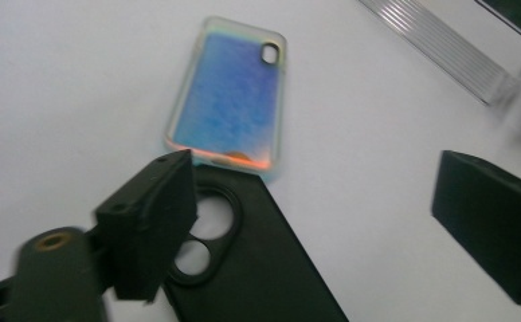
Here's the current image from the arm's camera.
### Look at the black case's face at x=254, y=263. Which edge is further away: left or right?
right

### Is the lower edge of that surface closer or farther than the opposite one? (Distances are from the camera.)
closer

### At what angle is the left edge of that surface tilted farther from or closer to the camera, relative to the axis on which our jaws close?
closer by 16 degrees

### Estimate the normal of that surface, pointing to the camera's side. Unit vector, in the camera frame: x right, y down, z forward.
(0.21, -0.46, -0.86)

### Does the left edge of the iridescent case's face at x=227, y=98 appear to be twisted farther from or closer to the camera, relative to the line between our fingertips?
closer

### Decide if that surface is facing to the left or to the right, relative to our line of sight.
right

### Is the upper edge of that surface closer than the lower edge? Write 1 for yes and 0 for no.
0

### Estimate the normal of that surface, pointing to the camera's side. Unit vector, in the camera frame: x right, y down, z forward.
(0.21, -0.47, -0.86)

